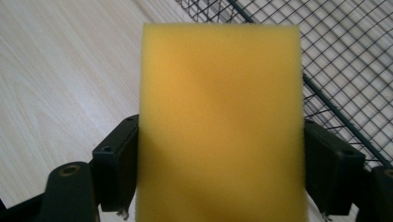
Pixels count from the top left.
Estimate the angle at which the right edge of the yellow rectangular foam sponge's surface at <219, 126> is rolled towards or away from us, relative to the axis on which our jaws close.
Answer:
1° away
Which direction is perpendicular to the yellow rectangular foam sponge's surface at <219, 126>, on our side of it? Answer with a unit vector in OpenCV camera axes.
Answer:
(0.02, -0.08, -1.00)
